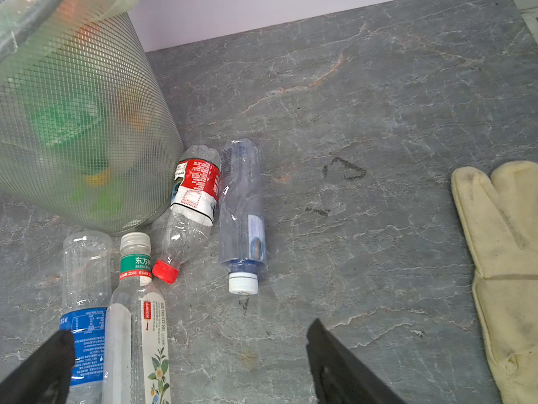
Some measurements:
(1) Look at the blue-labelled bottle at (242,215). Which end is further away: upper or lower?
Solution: Upper
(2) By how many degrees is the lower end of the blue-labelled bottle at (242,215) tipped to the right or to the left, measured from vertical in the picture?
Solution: Right by 1 degree
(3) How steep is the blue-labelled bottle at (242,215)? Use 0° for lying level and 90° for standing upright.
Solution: 2 degrees
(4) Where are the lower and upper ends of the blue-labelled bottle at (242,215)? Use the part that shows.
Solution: (243,294) and (240,139)
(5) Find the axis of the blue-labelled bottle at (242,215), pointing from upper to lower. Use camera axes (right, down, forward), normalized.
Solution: (0.05, 0.93, -0.37)
